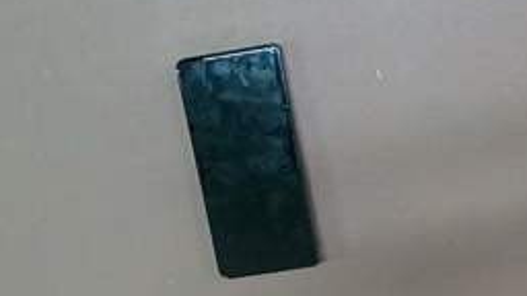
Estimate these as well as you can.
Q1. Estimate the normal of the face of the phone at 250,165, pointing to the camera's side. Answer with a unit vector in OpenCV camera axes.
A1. [-0.21, 0.15, -0.97]

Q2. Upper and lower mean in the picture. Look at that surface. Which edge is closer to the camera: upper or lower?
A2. upper

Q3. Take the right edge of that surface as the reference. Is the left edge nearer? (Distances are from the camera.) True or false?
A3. false

